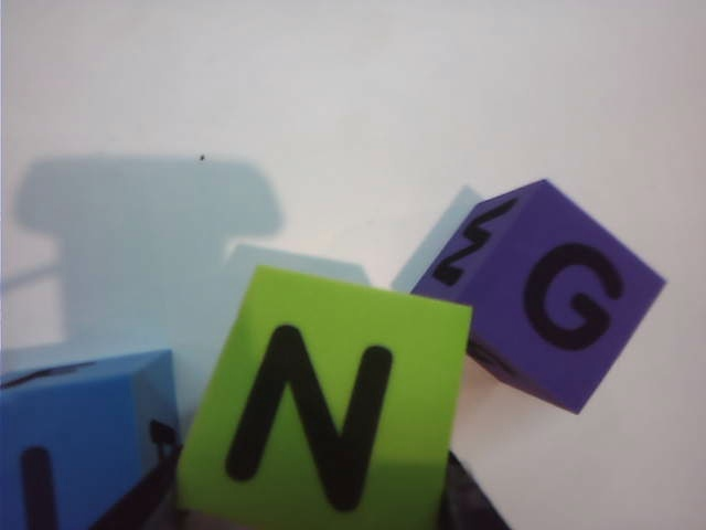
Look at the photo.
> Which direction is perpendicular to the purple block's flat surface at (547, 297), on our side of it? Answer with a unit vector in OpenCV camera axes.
[0.15, -0.06, -0.99]
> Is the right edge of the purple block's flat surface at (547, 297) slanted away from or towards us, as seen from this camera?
Away.
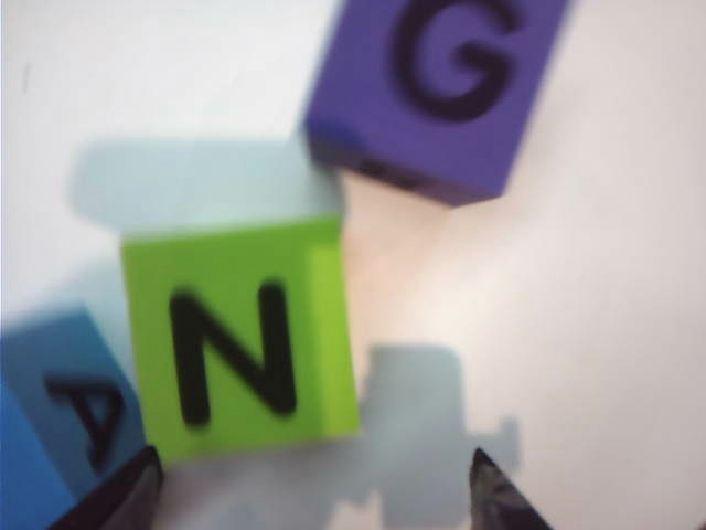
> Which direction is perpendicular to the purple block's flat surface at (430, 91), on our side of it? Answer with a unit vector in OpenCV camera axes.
[0.04, 0.08, -1.00]
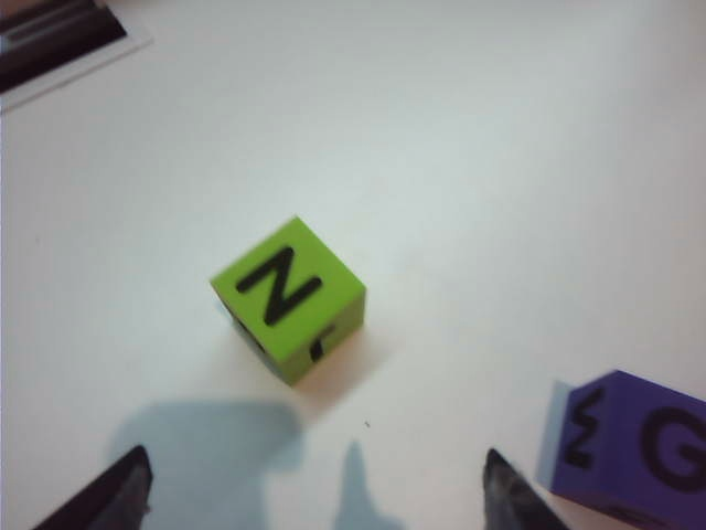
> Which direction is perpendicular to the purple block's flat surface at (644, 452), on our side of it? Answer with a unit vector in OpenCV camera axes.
[-0.01, -0.42, -0.91]
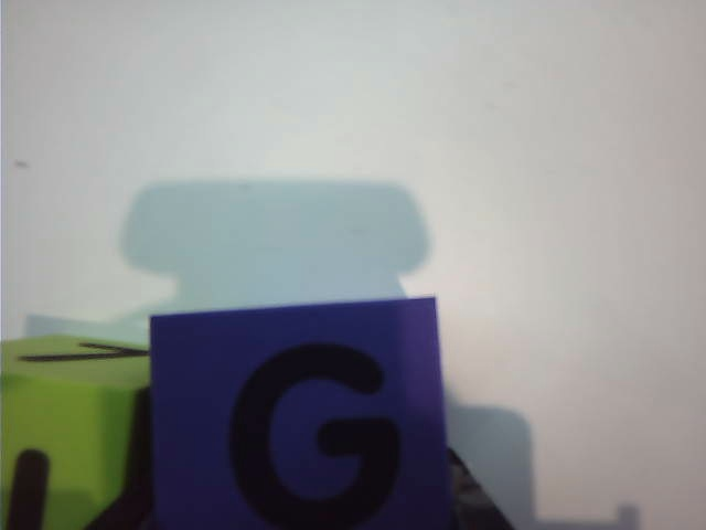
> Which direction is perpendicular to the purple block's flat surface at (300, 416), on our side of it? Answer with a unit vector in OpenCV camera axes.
[0.01, -0.05, -1.00]
